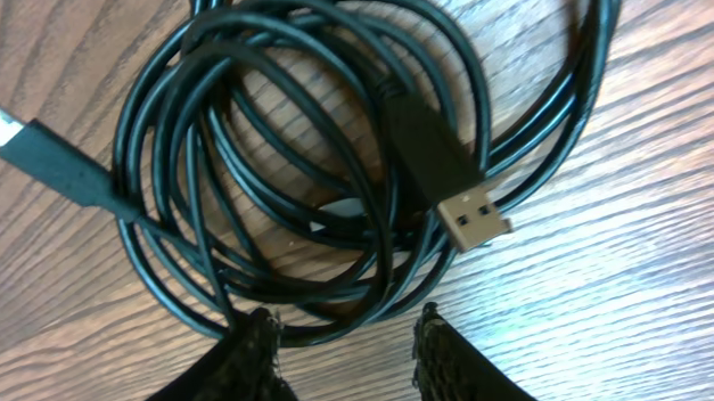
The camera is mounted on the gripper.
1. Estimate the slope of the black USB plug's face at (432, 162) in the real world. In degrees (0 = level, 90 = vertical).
41 deg
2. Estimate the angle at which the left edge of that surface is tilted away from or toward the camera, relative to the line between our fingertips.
away from the camera by 12 deg
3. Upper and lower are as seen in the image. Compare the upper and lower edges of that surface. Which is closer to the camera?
the lower edge
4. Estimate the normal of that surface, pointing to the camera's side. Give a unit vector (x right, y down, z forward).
(-0.19, -0.40, -0.90)
